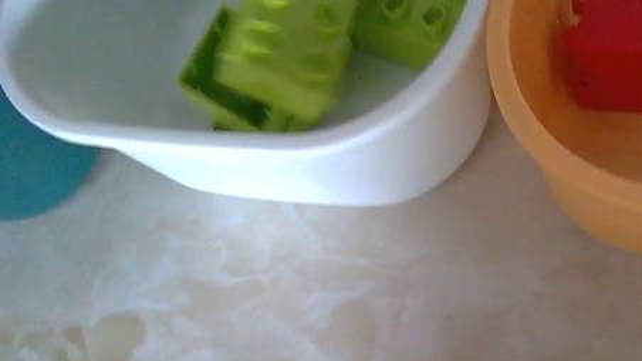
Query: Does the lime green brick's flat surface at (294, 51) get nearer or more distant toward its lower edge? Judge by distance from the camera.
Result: Nearer.
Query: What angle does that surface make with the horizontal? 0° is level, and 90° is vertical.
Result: 31°.
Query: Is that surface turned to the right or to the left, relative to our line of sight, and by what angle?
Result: Right by 5°.
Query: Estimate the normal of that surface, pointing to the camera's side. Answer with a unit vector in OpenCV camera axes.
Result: (0.10, -0.38, -0.92)
